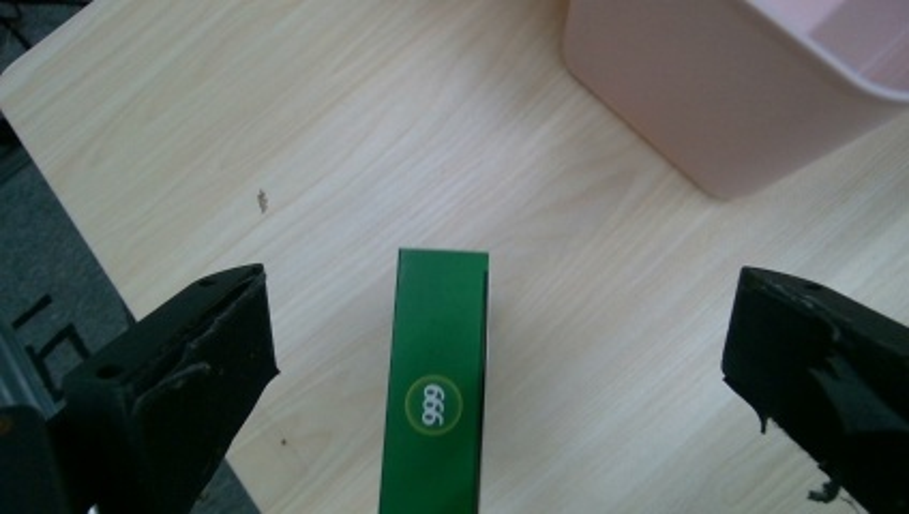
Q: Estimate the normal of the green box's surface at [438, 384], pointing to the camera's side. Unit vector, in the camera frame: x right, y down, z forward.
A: x=-0.10, y=-0.17, z=-0.98
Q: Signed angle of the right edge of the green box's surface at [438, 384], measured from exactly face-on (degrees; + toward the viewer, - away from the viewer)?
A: 8
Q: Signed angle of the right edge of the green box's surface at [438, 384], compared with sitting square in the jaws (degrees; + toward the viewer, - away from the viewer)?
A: 6
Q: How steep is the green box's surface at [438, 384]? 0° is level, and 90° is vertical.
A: 0 degrees.
